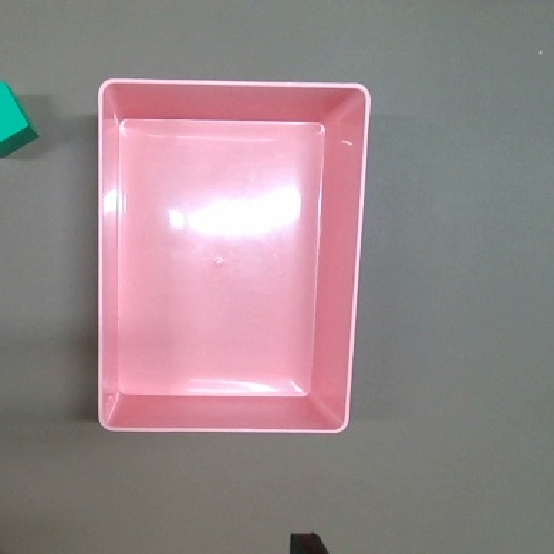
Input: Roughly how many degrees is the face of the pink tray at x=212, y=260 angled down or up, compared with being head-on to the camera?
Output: 1 degree down.
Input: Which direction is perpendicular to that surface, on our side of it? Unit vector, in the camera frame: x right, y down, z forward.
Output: x=0.19, y=0.05, z=-0.98
